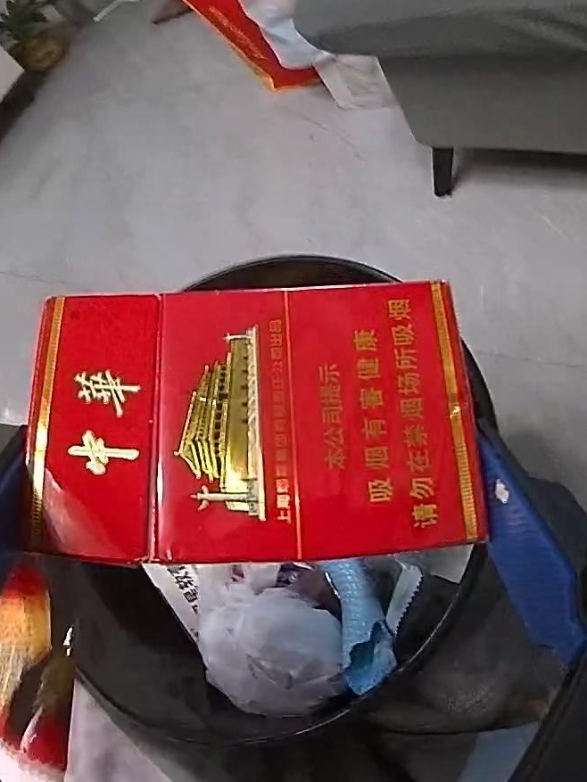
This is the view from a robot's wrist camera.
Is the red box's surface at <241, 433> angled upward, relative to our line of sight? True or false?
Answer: True.
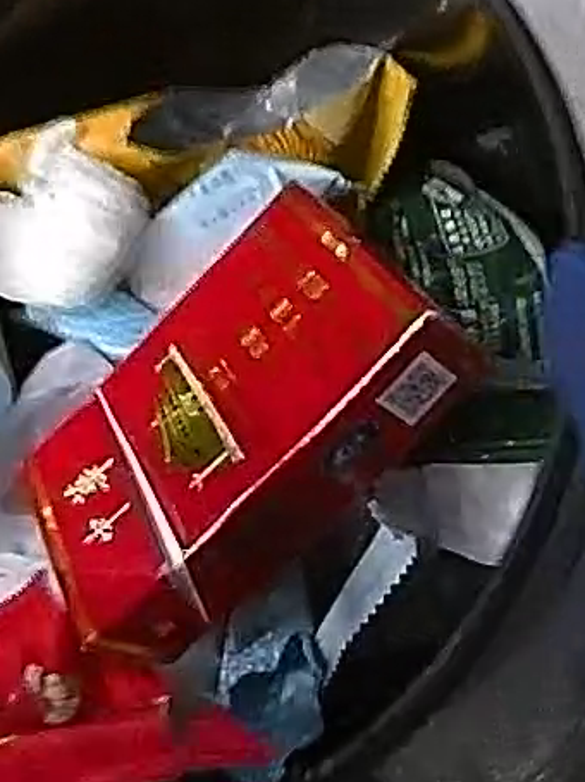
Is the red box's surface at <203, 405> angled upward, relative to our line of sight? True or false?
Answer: True.
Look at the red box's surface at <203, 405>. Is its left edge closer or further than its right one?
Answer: Further.
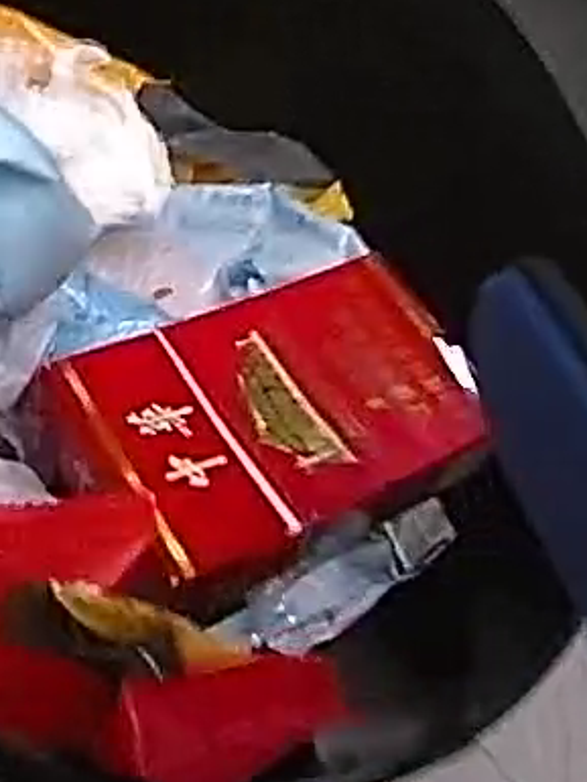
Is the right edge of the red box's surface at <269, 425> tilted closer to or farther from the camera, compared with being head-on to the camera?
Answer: Farther.
